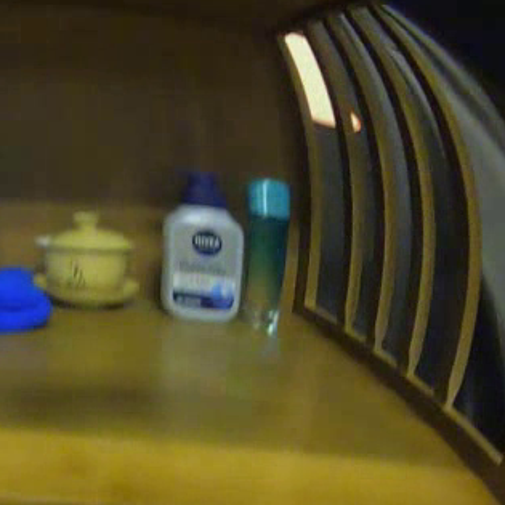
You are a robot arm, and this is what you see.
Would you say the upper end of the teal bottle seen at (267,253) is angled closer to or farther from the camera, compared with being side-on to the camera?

closer

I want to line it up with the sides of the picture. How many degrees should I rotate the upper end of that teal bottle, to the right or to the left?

turn it 3° left

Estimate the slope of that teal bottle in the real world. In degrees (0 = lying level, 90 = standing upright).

87°

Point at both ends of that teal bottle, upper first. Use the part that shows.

(267,177) and (259,331)

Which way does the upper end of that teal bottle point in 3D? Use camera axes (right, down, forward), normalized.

(0.13, -0.98, -0.14)

